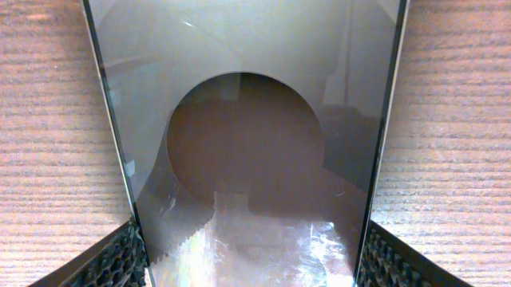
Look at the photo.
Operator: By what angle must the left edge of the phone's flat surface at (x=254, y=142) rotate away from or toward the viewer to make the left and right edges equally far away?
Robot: Turn it 1° toward the viewer.
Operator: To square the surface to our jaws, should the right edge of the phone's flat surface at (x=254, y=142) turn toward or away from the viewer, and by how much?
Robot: 0°.
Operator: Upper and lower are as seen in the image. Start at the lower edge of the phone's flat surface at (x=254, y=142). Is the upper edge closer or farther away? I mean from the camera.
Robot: Closer.
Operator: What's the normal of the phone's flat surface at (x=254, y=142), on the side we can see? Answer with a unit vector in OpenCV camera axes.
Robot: x=-0.01, y=0.34, z=-0.94
